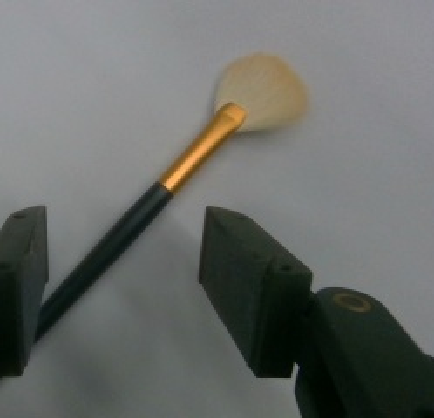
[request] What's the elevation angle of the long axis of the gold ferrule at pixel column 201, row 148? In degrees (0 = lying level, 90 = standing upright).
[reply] 1°
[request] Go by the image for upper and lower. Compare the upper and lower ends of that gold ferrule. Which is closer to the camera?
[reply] The lower end
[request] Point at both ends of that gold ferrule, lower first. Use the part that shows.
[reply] column 165, row 187 and column 240, row 106
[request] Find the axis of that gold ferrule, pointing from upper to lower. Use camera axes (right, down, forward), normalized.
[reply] x=-0.64, y=0.73, z=-0.24
